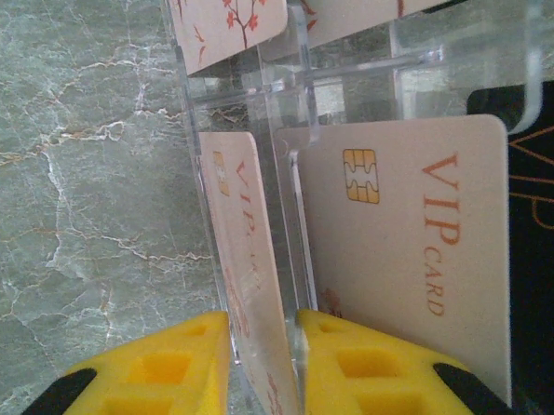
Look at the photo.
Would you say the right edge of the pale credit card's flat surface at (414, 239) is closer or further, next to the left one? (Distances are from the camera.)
closer

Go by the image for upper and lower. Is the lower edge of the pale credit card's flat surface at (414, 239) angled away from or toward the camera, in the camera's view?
away

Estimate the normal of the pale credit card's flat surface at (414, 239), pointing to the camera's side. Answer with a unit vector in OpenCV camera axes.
[-0.81, 0.30, -0.51]

